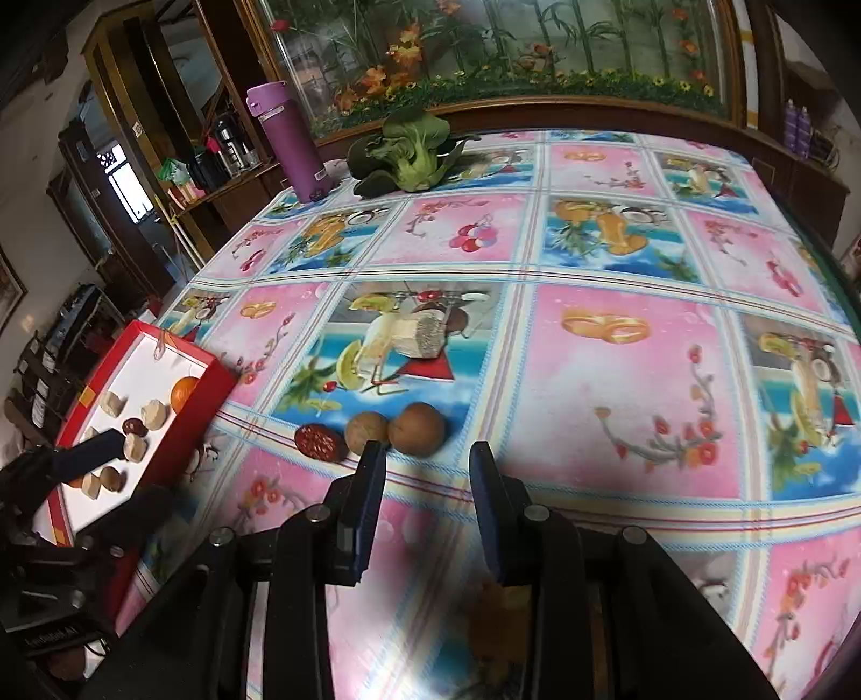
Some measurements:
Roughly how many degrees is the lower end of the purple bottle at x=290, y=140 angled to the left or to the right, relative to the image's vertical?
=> to the right by 27°
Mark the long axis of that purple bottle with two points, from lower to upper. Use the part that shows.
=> x=320, y=199 and x=261, y=82
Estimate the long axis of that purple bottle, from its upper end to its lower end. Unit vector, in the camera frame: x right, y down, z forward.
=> [0.27, 0.63, 0.72]
